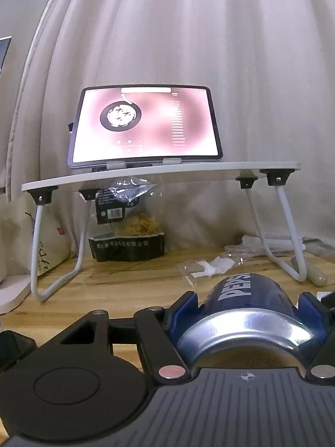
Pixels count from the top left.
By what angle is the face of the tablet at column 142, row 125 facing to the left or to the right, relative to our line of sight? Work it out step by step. Normal (right, down, forward): x=0.09, y=-0.33, z=-0.94
Result: right by 3 degrees
